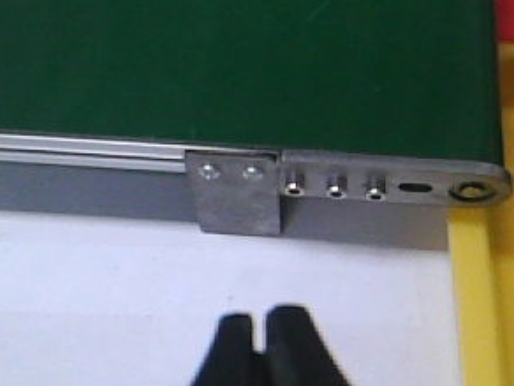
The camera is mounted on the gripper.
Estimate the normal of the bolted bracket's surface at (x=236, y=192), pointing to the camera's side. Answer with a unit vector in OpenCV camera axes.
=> (-0.09, 0.90, -0.44)
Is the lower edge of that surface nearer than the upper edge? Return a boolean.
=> false
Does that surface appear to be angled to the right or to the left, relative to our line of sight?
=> to the left
